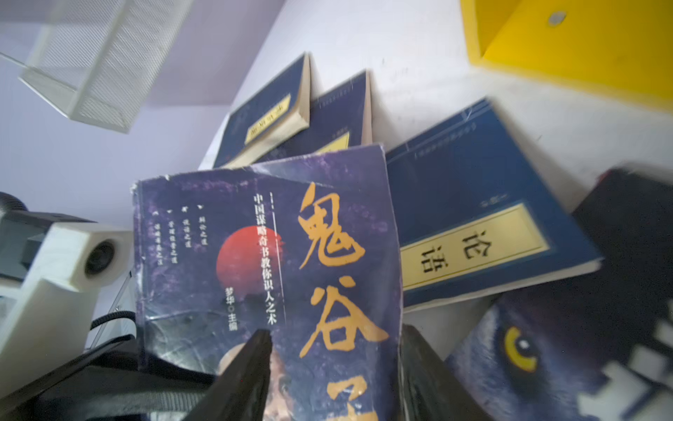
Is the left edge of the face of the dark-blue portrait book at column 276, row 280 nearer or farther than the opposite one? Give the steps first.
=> Normal (right, down, forward): (-0.13, -0.09, -0.99)
Result: farther
